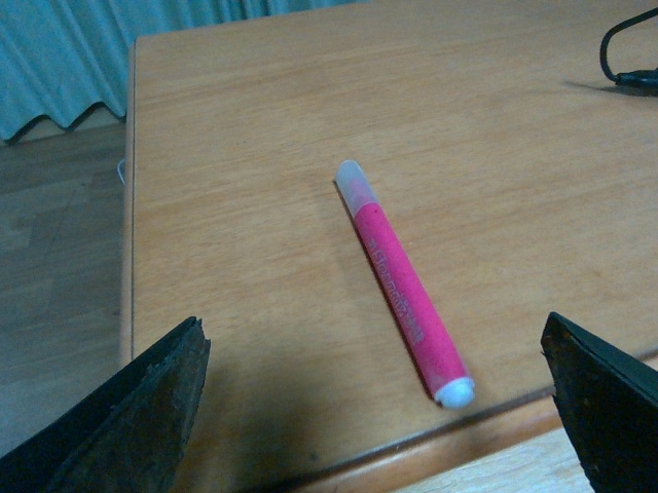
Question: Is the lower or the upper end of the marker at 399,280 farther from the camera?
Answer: The upper end.

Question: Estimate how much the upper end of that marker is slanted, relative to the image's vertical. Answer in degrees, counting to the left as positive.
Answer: 25

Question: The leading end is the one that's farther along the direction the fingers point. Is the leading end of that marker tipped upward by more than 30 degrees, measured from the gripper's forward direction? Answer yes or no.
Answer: No.

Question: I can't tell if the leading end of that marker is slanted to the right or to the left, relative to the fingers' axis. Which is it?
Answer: To the left.

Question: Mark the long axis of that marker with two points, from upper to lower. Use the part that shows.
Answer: 343,162 and 460,408

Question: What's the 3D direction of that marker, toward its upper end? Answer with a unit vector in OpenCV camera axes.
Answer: x=-0.25, y=-0.71, z=0.65

